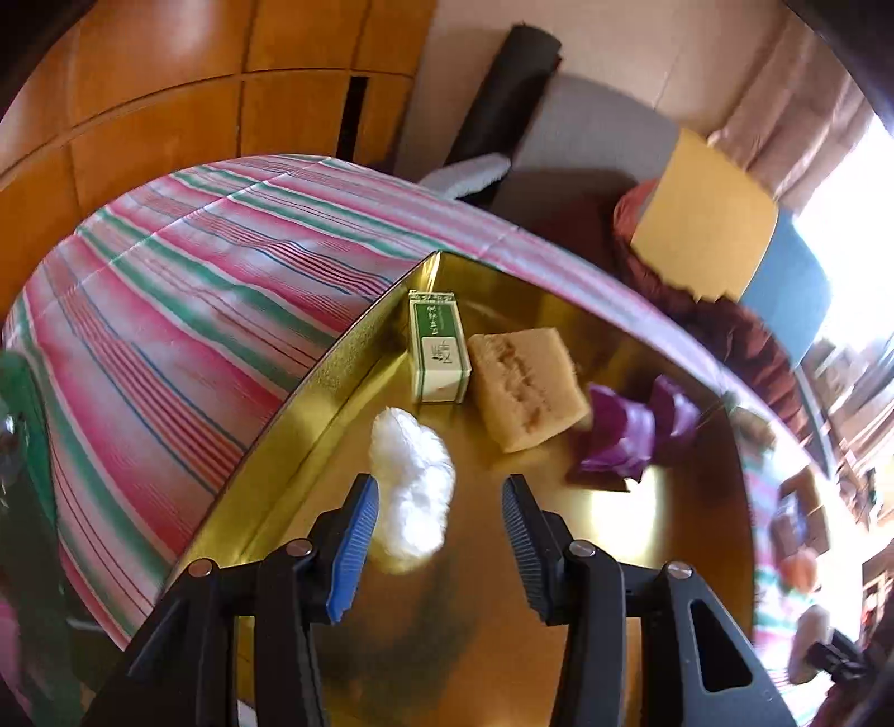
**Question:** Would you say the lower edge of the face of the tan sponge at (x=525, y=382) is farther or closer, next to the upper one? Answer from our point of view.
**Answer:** closer

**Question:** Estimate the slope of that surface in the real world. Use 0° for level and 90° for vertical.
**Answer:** 13°

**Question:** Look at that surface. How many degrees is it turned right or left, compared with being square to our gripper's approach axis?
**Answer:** right by 7°

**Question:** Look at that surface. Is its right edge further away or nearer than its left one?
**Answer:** further away

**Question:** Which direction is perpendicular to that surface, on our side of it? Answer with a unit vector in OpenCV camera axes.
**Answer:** (0.12, -0.52, -0.85)

